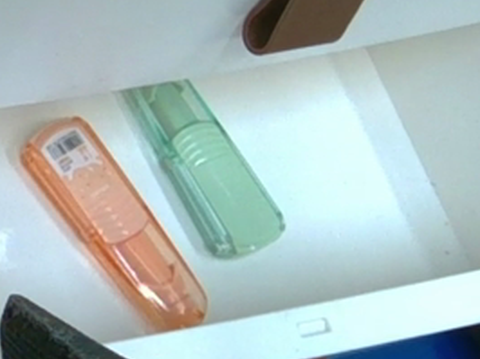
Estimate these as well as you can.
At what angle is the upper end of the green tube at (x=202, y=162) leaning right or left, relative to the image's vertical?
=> 32° left.
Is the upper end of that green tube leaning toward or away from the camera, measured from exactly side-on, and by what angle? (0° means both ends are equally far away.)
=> 6° away.
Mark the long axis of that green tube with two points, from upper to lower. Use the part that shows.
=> (x=150, y=77) and (x=257, y=249)
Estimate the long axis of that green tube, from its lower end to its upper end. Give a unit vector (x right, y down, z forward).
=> (-0.49, -0.87, 0.07)
